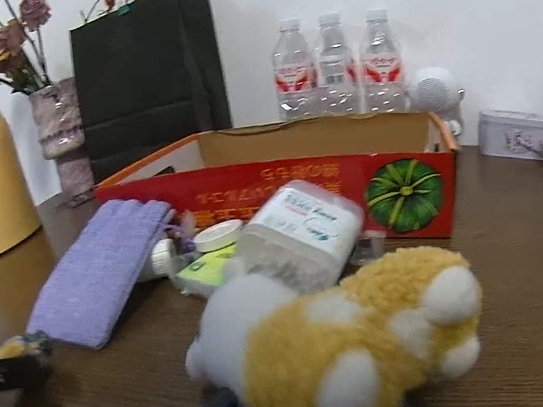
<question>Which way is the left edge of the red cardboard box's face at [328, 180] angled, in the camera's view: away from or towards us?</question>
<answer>away</answer>
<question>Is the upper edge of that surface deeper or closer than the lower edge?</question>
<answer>closer</answer>
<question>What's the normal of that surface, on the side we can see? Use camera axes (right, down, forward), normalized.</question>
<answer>x=-0.28, y=0.40, z=-0.87</answer>
